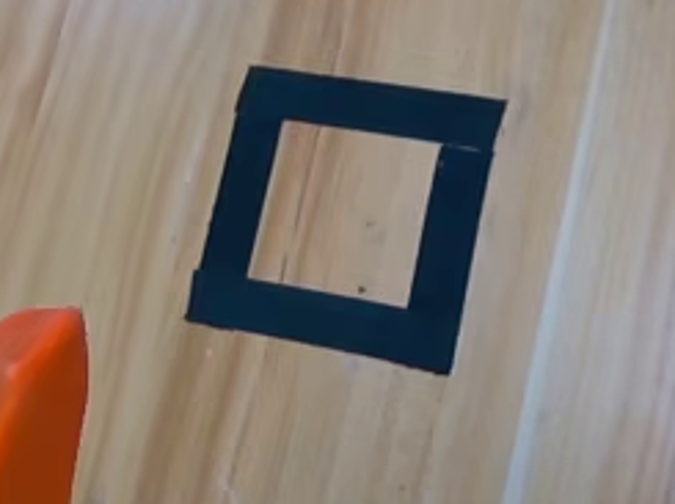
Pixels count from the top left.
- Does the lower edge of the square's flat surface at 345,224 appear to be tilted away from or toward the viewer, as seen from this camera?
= toward the viewer
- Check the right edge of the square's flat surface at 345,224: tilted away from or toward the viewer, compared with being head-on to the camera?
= toward the viewer
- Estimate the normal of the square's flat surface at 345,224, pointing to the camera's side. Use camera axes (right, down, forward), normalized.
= (-0.28, -0.22, -0.94)
